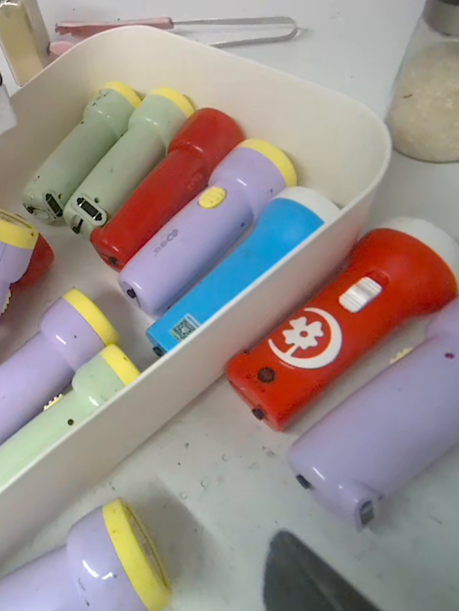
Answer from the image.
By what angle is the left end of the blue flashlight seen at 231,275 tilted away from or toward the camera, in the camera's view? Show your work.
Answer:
Ends: left 152,347; right 321,192
Axis, right to left (right, down, forward): [-0.71, 0.66, -0.22]
Result: 16° toward
